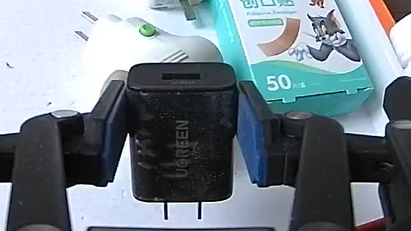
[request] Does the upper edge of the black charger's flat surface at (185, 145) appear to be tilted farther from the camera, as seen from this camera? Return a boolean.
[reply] False
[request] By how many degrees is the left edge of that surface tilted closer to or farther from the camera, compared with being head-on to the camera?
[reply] Closer to the camera by 4°.
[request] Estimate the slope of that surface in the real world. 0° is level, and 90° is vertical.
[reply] 53°.
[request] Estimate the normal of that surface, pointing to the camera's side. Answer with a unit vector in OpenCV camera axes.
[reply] [0.10, 0.43, -0.90]
